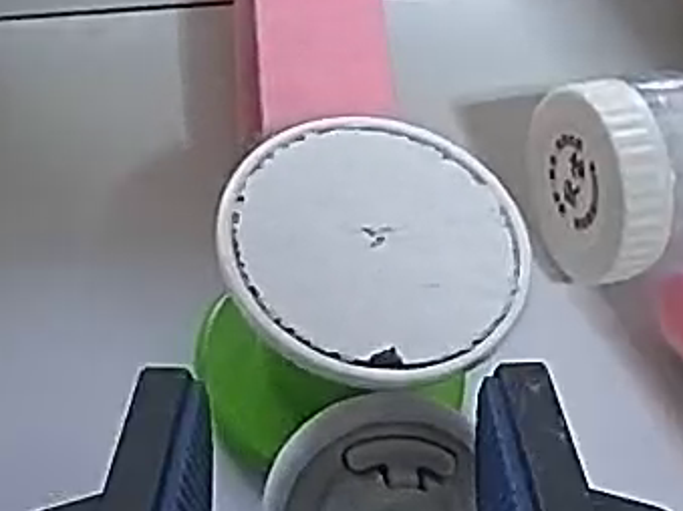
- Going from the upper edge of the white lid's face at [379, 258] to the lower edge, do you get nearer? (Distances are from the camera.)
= Yes.
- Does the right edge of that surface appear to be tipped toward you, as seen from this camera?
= No.
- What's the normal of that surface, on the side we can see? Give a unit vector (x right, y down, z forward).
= x=0.18, y=-0.55, z=-0.82
